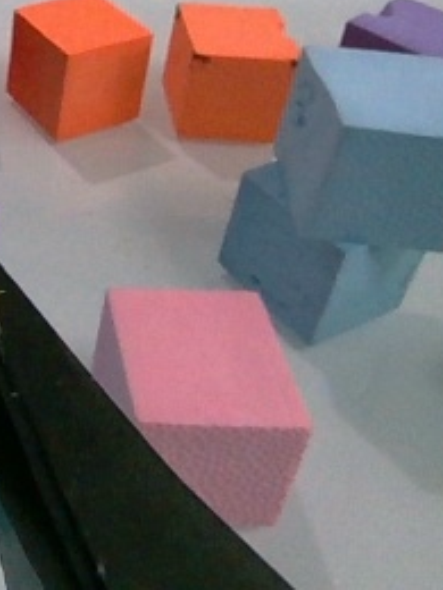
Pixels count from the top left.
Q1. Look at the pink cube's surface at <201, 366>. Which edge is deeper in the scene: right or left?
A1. the right edge

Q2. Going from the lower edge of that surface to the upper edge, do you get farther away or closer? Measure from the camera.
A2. farther away

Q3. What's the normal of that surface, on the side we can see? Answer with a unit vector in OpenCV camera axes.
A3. x=0.20, y=-0.70, z=-0.68

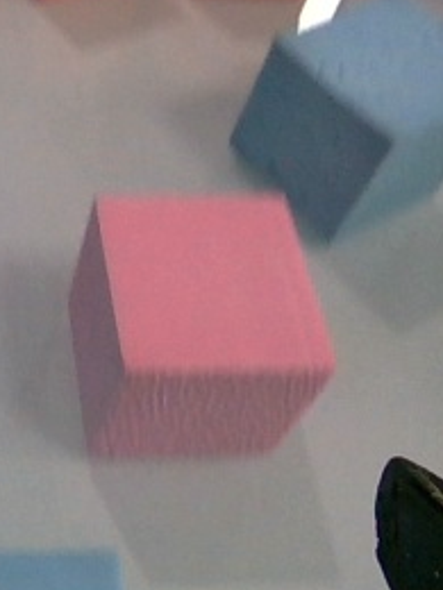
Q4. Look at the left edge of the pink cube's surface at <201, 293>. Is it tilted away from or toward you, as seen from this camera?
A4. toward me

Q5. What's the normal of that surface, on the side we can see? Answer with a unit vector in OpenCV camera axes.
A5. x=0.26, y=-0.55, z=-0.80

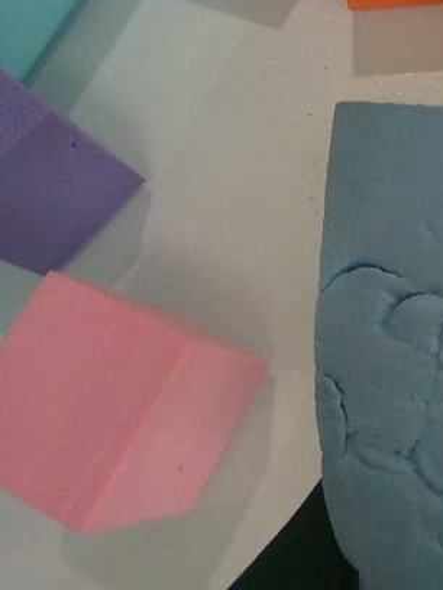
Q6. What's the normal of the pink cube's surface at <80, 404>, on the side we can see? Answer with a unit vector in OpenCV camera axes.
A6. x=-0.43, y=-0.26, z=-0.86

